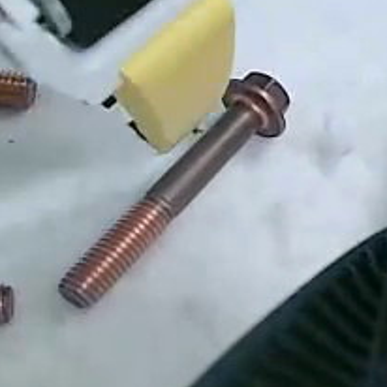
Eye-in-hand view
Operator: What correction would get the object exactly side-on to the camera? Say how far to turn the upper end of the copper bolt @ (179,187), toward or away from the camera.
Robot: Turn it 21° toward the camera
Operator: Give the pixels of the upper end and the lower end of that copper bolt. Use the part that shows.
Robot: (280,85) and (67,301)
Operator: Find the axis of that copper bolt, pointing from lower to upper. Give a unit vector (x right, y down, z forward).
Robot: [0.62, -0.69, 0.36]
